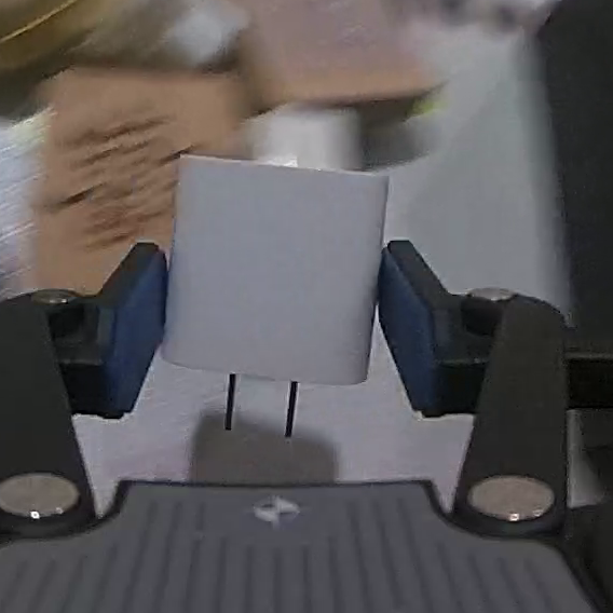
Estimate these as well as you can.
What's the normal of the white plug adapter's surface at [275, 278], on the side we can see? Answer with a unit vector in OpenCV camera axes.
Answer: x=-0.02, y=0.10, z=-0.99
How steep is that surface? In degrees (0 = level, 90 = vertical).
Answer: 25 degrees
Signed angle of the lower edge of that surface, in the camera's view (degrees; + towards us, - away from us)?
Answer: -4
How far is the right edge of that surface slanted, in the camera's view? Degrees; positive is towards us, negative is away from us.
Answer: 3
